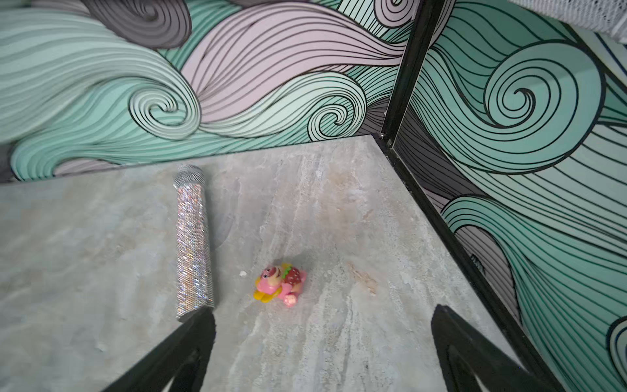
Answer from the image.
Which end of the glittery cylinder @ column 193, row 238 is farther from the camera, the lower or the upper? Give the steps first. Ends: lower column 197, row 317; upper column 189, row 165
Axis, upper to lower (right, down, forward): [0.37, 0.72, -0.59]
Result: upper
